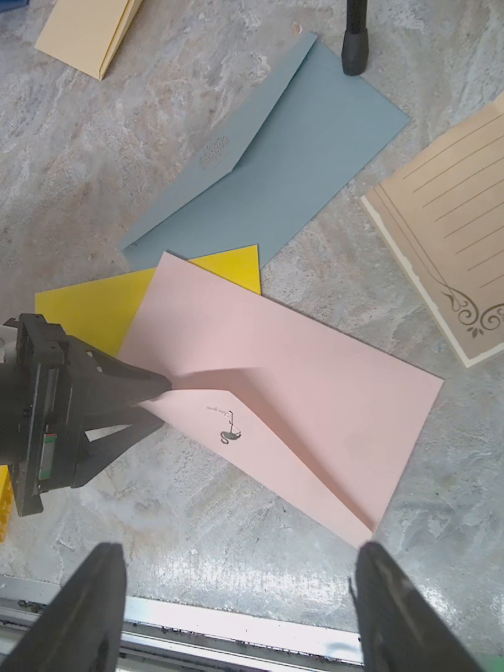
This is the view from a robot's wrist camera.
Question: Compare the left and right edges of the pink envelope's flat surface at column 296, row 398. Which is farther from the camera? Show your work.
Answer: Normal (right, down, forward): (-0.32, -0.12, -0.94)
Result: the left edge

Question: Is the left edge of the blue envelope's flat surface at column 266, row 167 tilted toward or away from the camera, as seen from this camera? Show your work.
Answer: Normal (right, down, forward): (-0.33, -0.12, -0.94)
Result: away from the camera

